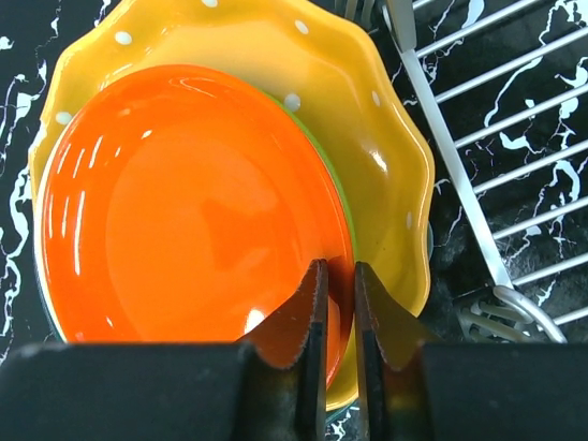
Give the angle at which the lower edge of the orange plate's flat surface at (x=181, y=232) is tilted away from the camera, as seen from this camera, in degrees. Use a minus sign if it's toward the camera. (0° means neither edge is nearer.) 8
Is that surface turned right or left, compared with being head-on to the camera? left
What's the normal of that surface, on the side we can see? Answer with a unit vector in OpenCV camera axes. x=-0.35, y=0.09, z=-0.93
